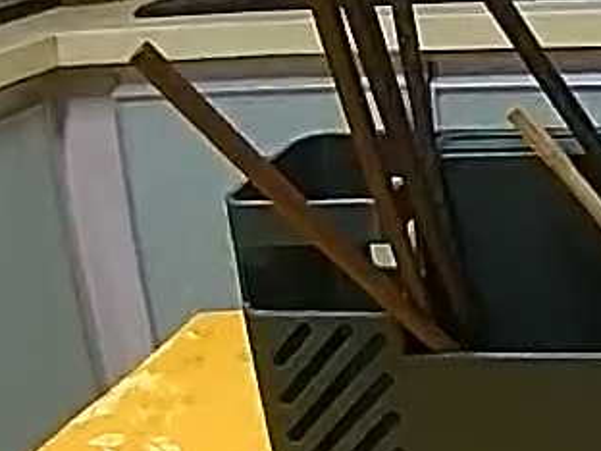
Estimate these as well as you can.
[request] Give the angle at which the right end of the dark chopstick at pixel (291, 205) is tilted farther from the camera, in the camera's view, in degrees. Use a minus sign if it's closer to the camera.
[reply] 16
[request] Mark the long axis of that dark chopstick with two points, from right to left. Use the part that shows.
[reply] (449, 356) and (139, 49)
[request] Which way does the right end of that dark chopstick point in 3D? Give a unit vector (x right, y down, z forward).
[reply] [0.69, 0.66, 0.28]
